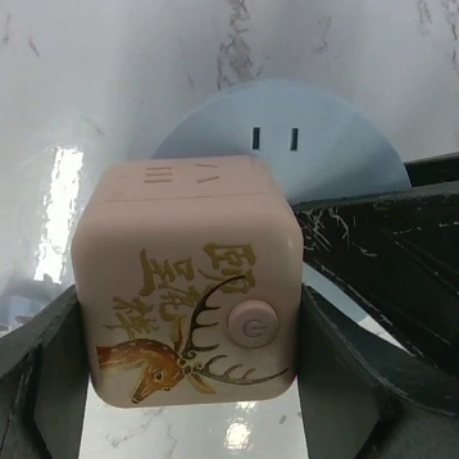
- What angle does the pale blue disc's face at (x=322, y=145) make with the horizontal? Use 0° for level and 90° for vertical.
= 7°
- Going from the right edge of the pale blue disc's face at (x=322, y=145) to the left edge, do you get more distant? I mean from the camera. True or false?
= False
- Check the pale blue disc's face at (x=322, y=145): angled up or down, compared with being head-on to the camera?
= Down
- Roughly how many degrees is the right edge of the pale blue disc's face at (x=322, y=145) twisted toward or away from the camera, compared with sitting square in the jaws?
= 5° away
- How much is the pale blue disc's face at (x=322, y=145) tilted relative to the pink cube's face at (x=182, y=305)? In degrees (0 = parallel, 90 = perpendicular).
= 2°
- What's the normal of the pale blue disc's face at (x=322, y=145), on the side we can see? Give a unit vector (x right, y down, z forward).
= x=0.14, y=0.30, z=-0.94
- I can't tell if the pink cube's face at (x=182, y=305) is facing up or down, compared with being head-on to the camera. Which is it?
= Down
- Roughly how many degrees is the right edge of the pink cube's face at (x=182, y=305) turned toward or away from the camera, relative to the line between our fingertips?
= 3° away
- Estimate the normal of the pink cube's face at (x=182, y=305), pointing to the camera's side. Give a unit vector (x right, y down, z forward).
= x=0.11, y=0.33, z=-0.94
